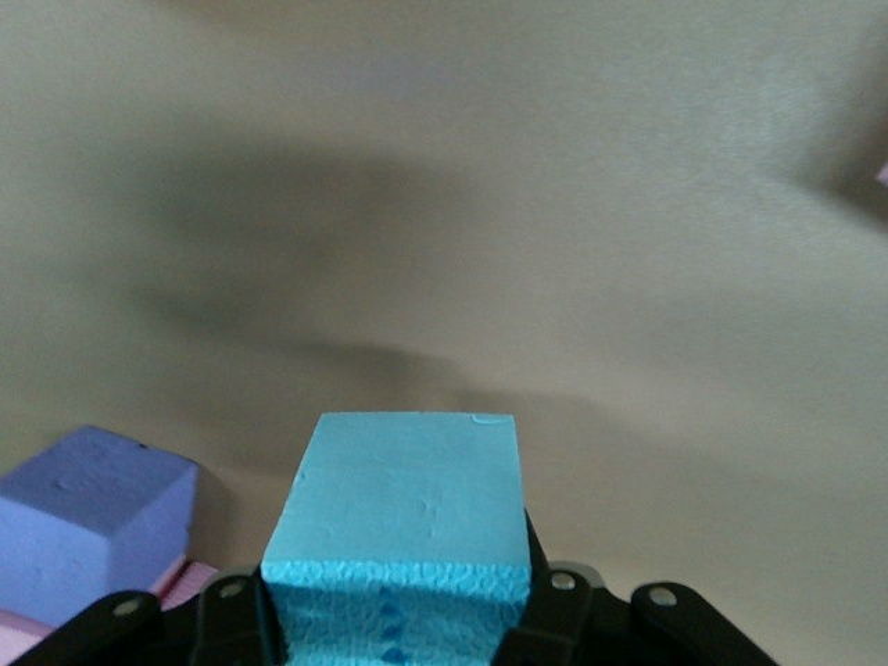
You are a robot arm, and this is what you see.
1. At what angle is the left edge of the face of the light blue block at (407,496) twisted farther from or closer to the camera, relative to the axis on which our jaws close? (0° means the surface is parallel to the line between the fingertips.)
0 deg.
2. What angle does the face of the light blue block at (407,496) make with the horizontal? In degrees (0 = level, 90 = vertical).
84 deg.
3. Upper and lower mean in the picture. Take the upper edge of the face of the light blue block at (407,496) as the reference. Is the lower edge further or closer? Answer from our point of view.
Closer.
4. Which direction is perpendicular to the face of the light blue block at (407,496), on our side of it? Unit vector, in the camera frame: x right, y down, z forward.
(-0.01, -0.92, -0.40)
